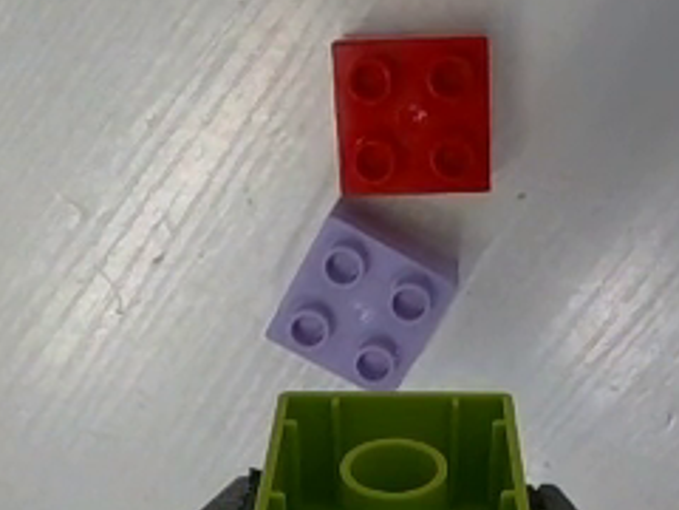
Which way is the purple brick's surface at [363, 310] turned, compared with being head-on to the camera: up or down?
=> Down
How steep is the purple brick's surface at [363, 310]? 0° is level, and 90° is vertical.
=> 1°
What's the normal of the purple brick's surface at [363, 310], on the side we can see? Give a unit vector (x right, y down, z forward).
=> [-0.10, 0.23, -0.97]
